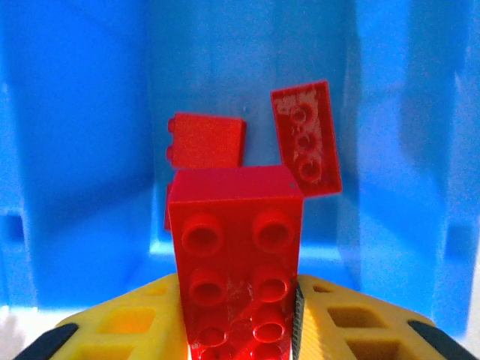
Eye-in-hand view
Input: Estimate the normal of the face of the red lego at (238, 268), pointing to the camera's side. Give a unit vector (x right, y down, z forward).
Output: [0.06, 0.37, -0.93]
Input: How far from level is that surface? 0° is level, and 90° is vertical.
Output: 15°.
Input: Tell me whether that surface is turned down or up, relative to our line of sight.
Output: Down.
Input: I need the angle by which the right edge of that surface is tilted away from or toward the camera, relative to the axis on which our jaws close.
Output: Away by 3°.
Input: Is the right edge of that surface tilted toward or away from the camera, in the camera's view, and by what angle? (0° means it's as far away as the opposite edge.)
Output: Away by 4°.
